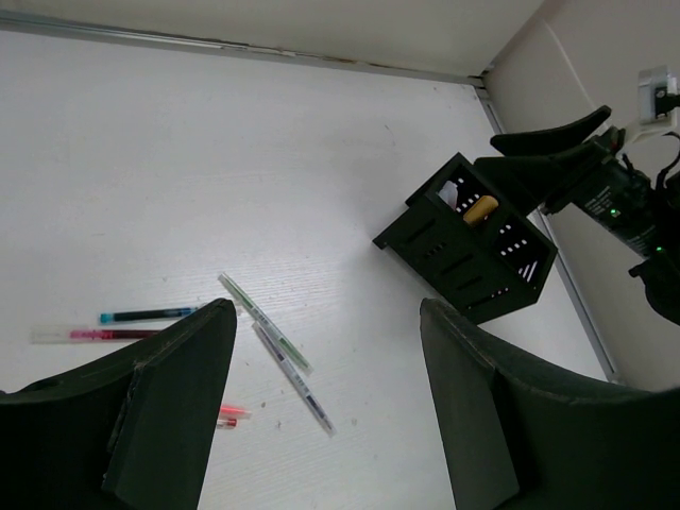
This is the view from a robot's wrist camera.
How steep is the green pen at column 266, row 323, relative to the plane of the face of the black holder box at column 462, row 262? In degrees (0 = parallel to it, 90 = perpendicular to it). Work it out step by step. Ends: lower column 311, row 372; upper column 221, row 274
Axis, upper to lower (right, down, forward): (0.68, 0.73, -0.03)
Other normal: (-0.54, 0.62, -0.57)
Result: 6°
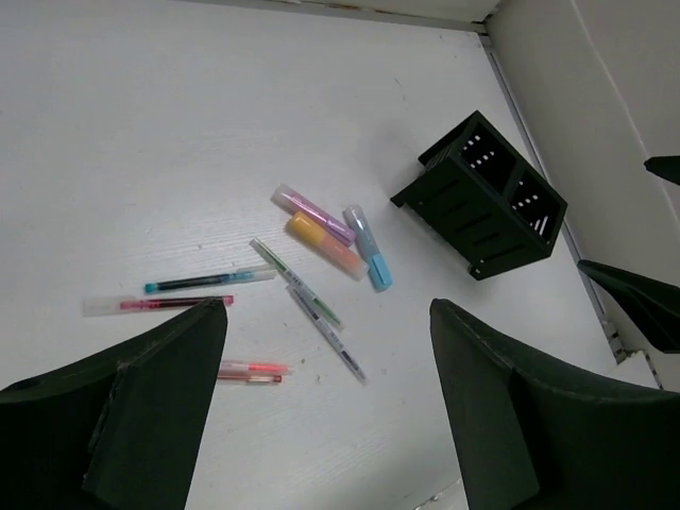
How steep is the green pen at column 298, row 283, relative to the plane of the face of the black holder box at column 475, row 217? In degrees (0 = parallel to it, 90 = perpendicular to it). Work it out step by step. Ends: right column 343, row 327; left column 253, row 239
Axis, left to right (right, down, forward): (0.70, 0.70, 0.13)
Other normal: (-0.50, 0.71, -0.50)
Result: 5°
